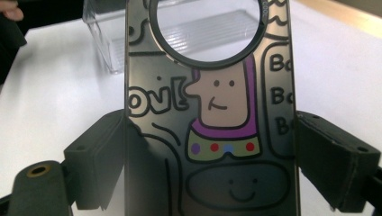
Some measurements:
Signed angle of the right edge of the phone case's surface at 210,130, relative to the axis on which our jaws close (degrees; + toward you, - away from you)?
3
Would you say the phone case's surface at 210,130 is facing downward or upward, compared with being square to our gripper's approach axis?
up
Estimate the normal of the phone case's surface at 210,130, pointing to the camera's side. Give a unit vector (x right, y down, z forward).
x=-0.04, y=-0.07, z=-1.00
